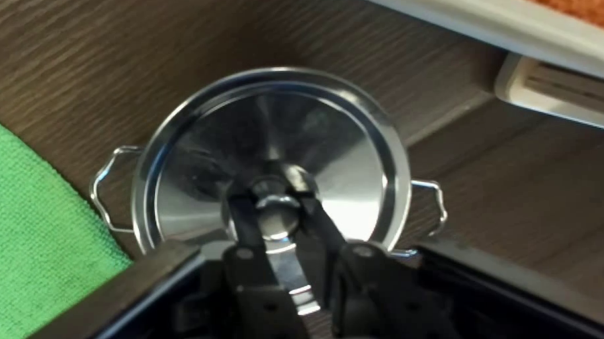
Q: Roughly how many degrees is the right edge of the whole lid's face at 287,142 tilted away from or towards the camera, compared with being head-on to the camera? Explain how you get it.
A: Normal (right, down, forward): x=0.22, y=0.32, z=-0.92
Result: Away from the camera by 12 degrees.
